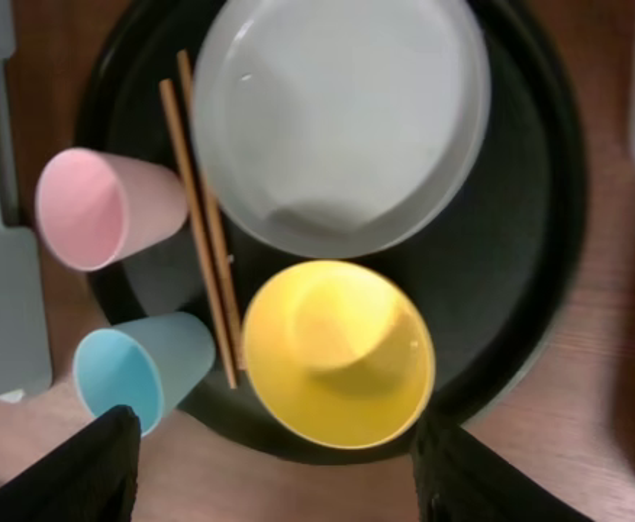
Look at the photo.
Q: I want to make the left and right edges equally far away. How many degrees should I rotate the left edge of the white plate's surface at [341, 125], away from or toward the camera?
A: turn it 17 degrees toward the camera
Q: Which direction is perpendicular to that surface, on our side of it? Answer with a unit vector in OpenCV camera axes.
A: [-0.34, 0.18, -0.92]
